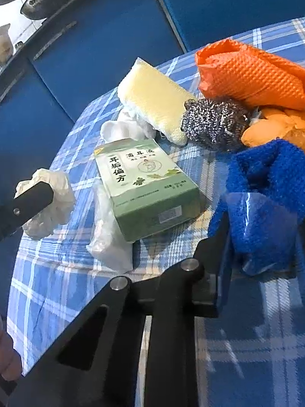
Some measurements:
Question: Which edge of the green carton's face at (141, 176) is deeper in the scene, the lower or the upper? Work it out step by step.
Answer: Normal (right, down, forward): [-0.12, -0.75, -0.65]
Result: upper

